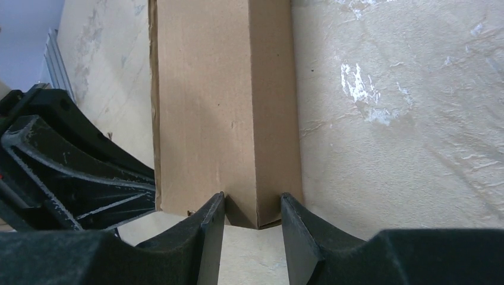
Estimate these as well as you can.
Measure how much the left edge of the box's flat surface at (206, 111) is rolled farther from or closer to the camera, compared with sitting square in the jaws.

39° farther from the camera

